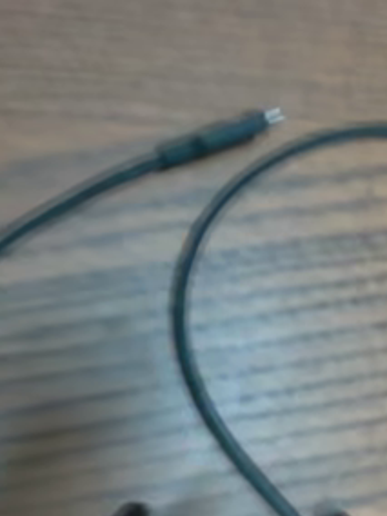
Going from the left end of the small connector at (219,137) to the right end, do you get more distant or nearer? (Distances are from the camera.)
more distant
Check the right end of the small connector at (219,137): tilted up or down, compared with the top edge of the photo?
up
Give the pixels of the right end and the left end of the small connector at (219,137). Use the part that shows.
(282,114) and (157,160)
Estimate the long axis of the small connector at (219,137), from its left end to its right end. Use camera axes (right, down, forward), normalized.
x=0.90, y=-0.38, z=0.21
